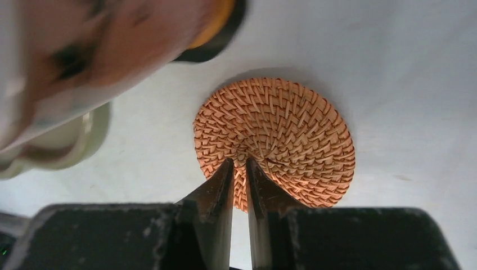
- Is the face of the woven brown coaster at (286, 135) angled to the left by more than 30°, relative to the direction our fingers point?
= no
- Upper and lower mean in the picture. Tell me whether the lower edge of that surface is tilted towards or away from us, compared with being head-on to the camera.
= away
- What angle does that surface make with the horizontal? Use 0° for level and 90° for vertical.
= 3°
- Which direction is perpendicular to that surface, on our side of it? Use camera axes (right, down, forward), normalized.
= [-0.27, 0.40, -0.87]
